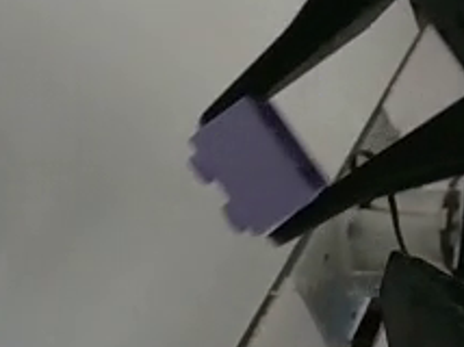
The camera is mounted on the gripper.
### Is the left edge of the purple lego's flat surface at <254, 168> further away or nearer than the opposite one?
further away

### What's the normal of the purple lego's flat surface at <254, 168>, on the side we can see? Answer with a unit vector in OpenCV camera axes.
(-0.30, 0.11, -0.95)

